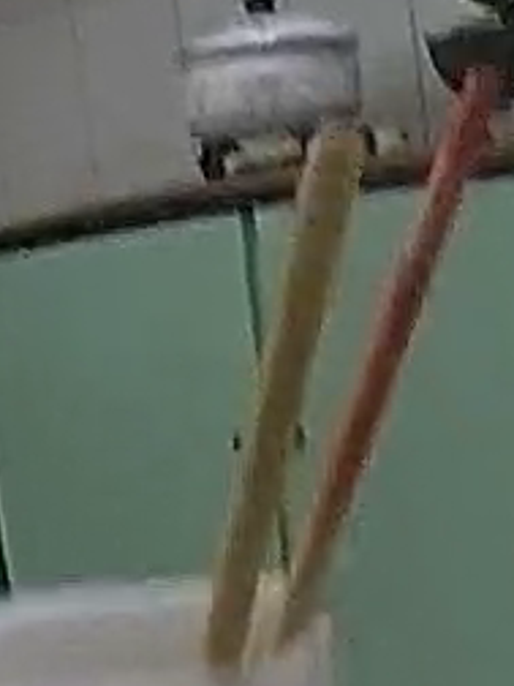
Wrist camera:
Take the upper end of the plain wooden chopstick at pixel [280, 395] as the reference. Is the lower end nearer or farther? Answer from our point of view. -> farther
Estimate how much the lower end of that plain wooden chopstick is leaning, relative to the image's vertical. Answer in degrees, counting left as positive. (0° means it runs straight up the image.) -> 13
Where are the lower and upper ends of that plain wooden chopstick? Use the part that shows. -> [218, 668] and [348, 125]
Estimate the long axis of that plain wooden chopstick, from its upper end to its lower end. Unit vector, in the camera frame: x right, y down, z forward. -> x=-0.18, y=0.85, z=0.50
